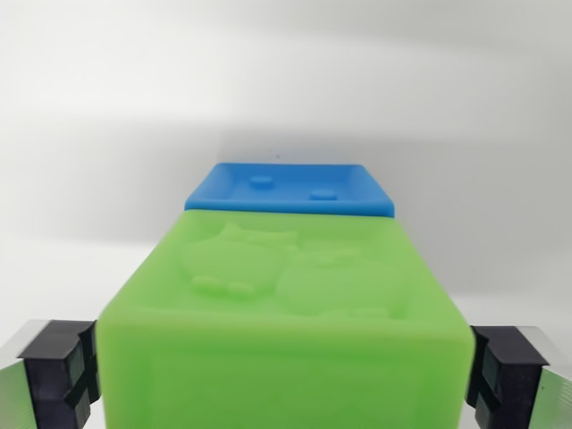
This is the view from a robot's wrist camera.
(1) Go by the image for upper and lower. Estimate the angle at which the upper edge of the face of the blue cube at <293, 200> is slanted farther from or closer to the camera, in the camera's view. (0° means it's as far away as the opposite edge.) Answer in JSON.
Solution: {"direction": "farther", "degrees": 75}
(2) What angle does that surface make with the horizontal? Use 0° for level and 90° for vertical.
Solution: 90 deg.
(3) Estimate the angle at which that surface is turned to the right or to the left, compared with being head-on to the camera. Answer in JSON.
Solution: {"direction": "right", "degrees": 3}
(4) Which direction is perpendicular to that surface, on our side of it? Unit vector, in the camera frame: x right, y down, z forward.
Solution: (0.01, -0.96, -0.28)
